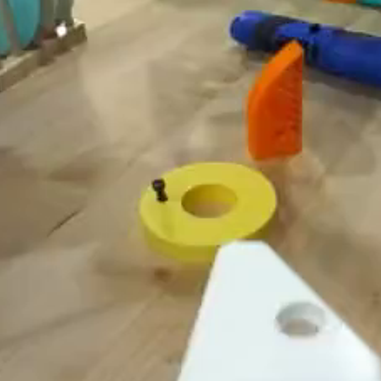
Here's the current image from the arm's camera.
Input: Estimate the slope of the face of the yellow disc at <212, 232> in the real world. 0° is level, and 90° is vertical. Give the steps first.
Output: Normal (right, down, forward): x=-0.08, y=-0.79, z=-0.61
Up: x=-0.08, y=-0.79, z=-0.61
Result: 0°.
